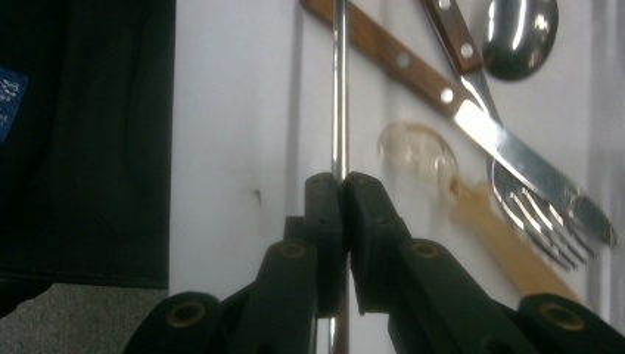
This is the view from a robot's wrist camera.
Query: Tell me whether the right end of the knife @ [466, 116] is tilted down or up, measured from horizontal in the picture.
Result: Down
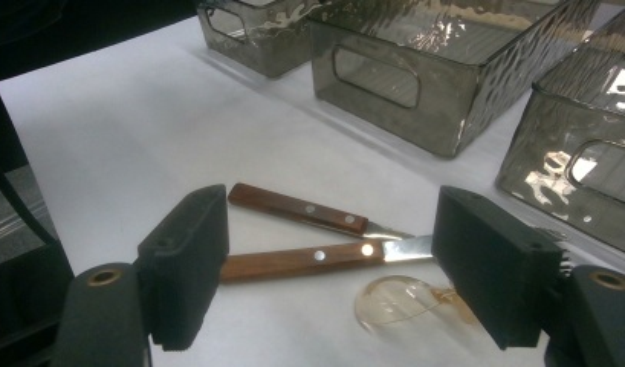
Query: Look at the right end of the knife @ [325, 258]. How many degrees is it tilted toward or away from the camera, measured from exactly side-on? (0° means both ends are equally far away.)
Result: Away from the camera by 3°
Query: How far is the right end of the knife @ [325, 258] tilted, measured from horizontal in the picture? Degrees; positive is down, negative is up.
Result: -6
